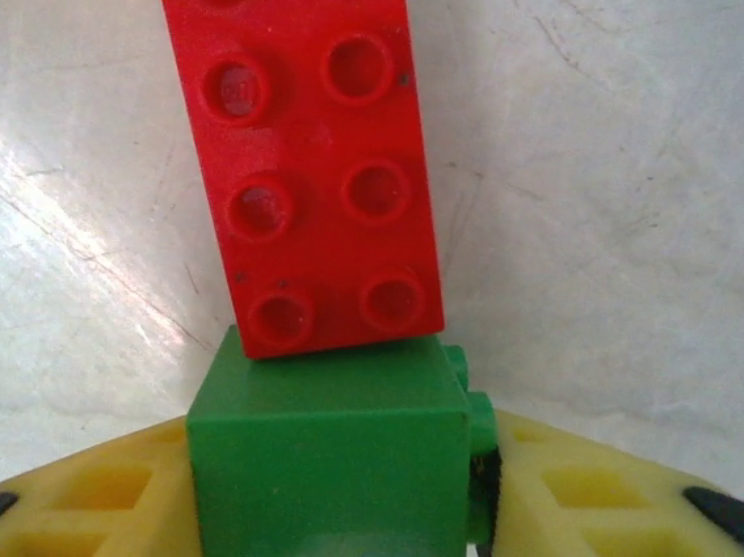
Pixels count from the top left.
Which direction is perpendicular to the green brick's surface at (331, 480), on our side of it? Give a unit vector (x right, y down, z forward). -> x=0.04, y=0.27, z=-0.96
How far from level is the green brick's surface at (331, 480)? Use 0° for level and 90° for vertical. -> 3°
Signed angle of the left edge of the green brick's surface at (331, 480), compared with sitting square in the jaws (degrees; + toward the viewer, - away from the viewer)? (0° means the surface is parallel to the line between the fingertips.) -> -1
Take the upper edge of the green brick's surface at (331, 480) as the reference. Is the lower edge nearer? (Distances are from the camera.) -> no
